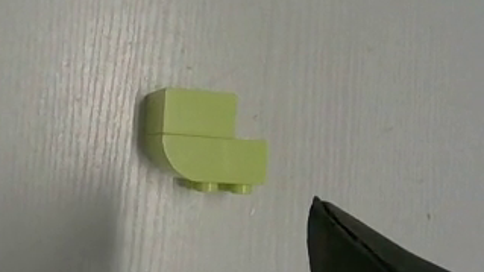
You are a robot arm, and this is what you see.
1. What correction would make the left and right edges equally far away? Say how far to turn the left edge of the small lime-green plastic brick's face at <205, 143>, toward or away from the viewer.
Turn it 18 degrees away from the viewer
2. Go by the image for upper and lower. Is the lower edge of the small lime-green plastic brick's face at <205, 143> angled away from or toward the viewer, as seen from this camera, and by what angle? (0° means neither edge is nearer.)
2 degrees toward the viewer
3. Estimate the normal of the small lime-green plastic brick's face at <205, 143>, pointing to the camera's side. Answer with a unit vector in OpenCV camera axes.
[0.37, -0.04, -0.93]
